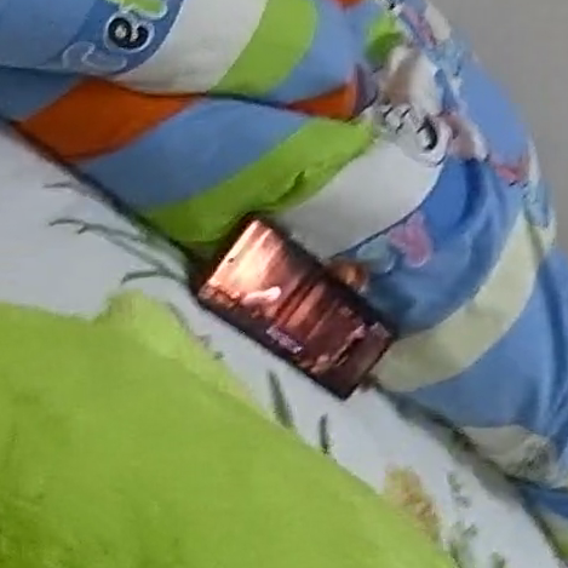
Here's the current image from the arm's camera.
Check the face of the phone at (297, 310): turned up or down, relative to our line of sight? Down
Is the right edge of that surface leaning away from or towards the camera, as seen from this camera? Away
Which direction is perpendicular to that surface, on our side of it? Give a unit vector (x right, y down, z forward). [0.47, 0.23, -0.85]
